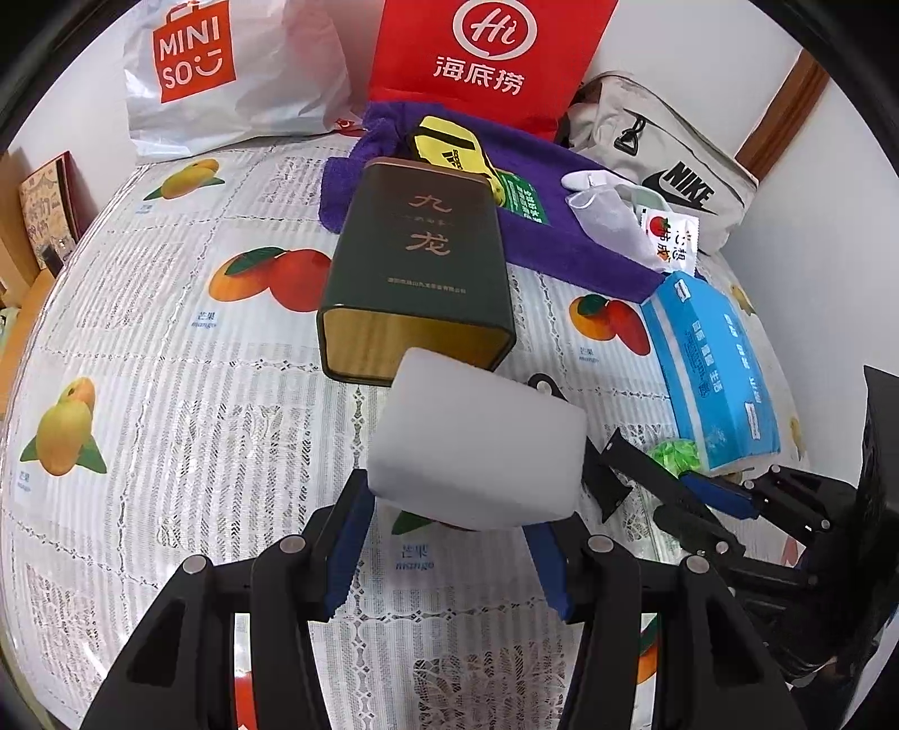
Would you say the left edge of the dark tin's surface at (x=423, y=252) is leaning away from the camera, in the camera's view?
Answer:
no
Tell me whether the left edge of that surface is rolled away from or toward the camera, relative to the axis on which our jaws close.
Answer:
toward the camera
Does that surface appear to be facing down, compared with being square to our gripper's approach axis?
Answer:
no
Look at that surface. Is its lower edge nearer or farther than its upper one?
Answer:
nearer
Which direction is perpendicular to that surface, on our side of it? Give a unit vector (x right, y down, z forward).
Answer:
(0.25, -0.47, -0.85)
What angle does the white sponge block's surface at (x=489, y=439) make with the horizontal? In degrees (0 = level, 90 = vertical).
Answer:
2 degrees
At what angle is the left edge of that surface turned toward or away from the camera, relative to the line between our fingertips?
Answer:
toward the camera by 13 degrees
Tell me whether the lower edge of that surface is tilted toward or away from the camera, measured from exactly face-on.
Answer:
toward the camera
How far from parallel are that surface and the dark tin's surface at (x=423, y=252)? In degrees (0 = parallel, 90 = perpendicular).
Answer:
1 degree
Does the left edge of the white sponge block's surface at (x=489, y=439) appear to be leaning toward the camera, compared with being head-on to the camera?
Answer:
yes
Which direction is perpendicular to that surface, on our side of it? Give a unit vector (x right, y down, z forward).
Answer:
(0.26, -0.46, -0.85)
